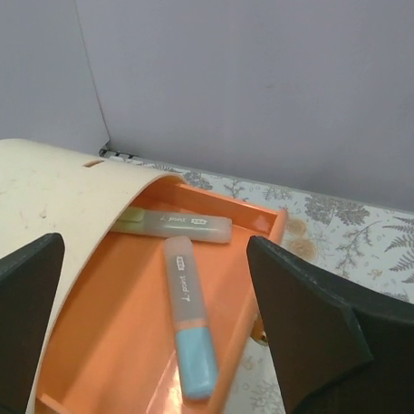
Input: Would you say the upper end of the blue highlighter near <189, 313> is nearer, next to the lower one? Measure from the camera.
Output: No
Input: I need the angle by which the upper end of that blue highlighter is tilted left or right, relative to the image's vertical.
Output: 8° left
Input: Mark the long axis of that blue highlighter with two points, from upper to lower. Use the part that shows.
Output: <177, 236> and <202, 399>
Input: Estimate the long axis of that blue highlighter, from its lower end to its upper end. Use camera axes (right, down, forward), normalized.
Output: x=-0.17, y=-0.71, z=0.68
